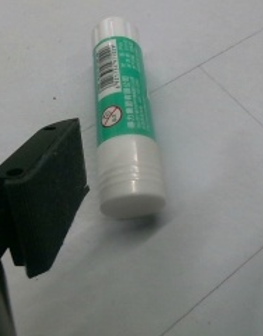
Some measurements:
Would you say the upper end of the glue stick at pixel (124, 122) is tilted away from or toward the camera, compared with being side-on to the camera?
away
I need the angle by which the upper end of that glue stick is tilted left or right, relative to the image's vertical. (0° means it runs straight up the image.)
5° left
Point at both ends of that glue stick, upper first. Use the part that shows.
(115, 17) and (133, 217)
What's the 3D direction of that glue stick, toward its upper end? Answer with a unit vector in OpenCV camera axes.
x=-0.08, y=-0.89, z=0.45
